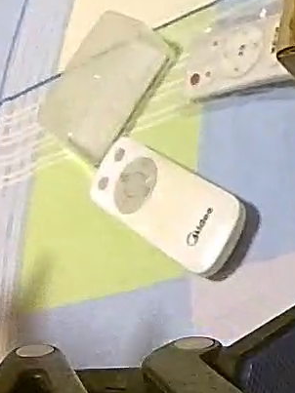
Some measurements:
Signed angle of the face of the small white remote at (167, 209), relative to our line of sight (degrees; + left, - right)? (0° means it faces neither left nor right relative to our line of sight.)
46
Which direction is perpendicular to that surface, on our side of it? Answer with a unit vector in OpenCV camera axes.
[-0.69, -0.35, -0.63]
